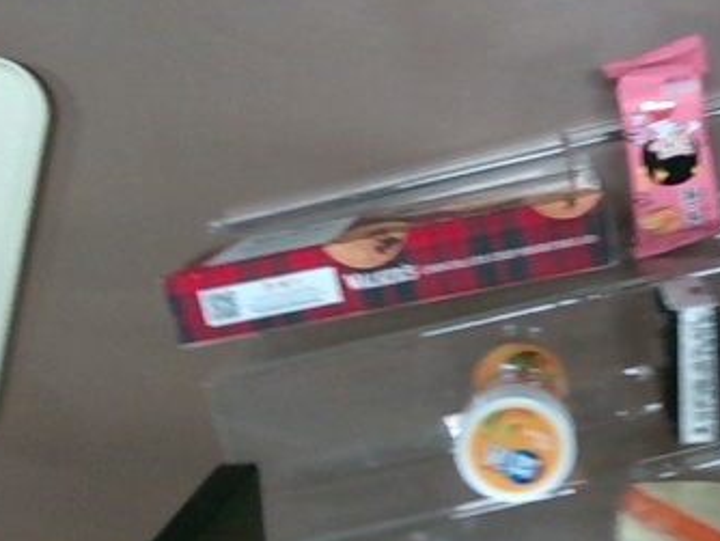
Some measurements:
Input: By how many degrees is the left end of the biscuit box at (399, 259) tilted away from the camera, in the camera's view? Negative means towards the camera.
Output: 13
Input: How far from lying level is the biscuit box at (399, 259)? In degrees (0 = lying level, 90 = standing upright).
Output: 0 degrees.
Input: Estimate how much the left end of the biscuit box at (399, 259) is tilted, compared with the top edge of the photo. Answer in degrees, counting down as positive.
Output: 11
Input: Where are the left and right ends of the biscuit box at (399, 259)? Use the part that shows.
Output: (168, 303) and (609, 218)
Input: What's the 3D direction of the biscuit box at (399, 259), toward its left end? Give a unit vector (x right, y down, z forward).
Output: [-0.95, 0.18, 0.26]
